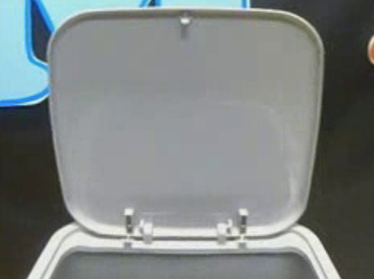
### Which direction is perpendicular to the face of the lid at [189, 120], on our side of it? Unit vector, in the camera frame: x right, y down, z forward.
(-0.01, 0.40, -0.92)

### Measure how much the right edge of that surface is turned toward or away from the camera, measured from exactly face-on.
0 degrees.

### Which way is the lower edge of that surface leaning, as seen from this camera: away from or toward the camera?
Away from the camera.

